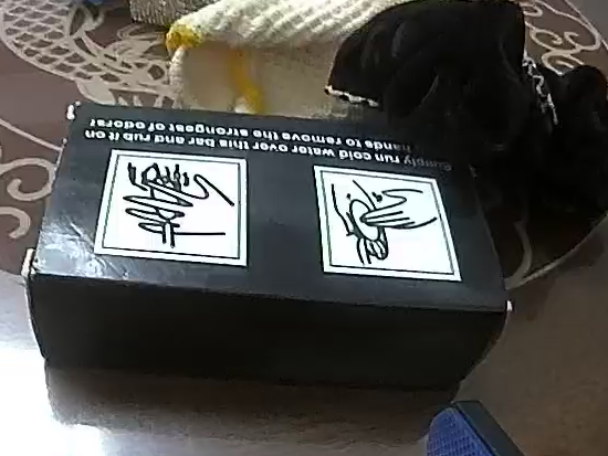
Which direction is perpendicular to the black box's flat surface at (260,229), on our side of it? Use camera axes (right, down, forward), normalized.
(0.20, -0.63, -0.75)
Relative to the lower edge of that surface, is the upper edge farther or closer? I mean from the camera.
farther
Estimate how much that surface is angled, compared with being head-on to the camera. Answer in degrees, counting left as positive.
-11
